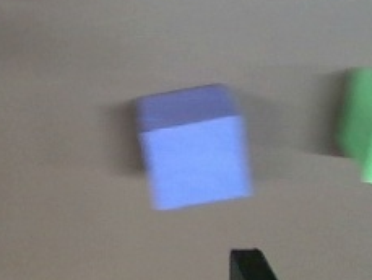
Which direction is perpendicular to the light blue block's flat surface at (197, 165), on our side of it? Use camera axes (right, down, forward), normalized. [0.09, 0.43, -0.90]
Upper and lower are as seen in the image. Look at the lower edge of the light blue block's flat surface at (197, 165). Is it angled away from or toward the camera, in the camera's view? Away from the camera.
